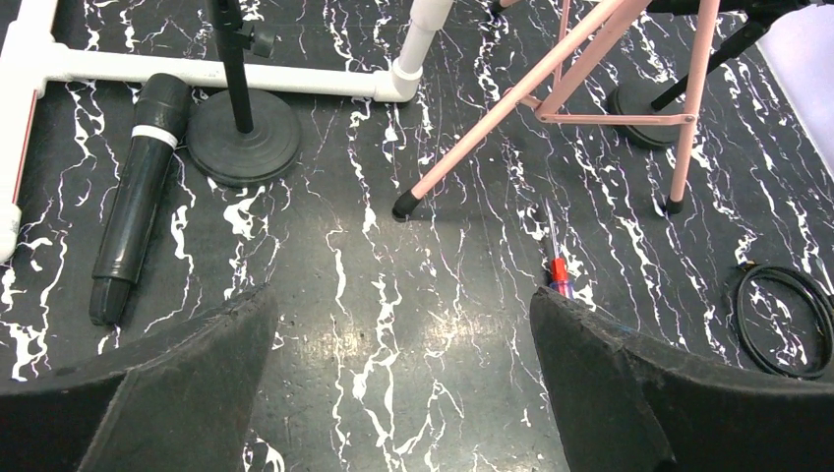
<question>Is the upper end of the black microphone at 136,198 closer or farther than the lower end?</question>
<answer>farther</answer>
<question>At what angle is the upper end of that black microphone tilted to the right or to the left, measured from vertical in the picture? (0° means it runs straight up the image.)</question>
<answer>to the right by 18 degrees</answer>
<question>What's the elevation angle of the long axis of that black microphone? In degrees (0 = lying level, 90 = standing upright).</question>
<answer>4 degrees</answer>
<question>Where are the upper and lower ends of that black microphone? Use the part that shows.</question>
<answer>175,77 and 97,324</answer>
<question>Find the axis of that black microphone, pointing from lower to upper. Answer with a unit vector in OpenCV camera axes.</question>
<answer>(0.07, -0.94, 0.34)</answer>
